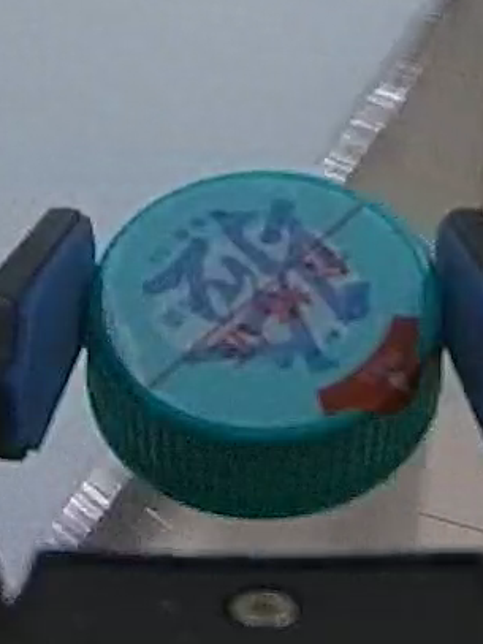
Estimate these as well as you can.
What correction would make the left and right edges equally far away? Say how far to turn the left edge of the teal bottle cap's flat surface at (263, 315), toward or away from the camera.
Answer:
Turn it toward the camera by 1°.
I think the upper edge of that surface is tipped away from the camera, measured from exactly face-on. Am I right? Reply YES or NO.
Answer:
YES
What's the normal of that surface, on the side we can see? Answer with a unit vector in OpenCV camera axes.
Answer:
(-0.03, -0.61, -0.79)
